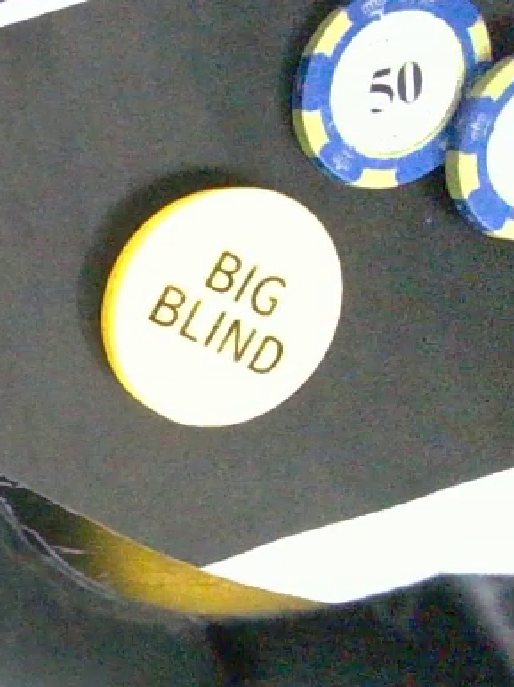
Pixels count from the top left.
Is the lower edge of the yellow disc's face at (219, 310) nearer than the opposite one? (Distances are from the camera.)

No

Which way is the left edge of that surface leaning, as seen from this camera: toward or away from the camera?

Toward

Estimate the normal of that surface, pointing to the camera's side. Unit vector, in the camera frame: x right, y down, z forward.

(0.60, 0.20, -0.77)

